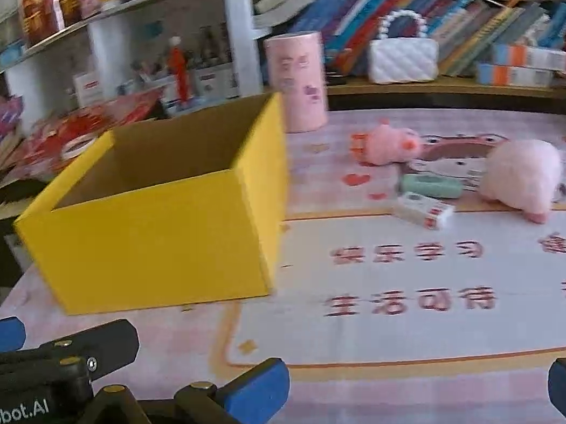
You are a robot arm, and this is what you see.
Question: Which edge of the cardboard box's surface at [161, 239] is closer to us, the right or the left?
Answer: Right

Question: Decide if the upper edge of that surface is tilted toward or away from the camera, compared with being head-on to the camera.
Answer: Toward

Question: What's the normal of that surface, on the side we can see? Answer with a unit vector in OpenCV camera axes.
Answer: (-0.09, 0.53, -0.84)

